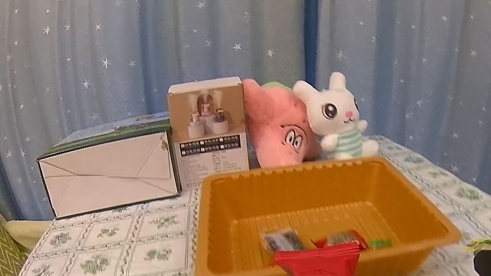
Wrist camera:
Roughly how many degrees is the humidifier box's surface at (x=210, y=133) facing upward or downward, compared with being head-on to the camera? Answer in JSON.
{"direction": "down", "degrees": 13}

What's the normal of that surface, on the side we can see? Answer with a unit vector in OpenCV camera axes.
[0.12, 0.24, -0.96]

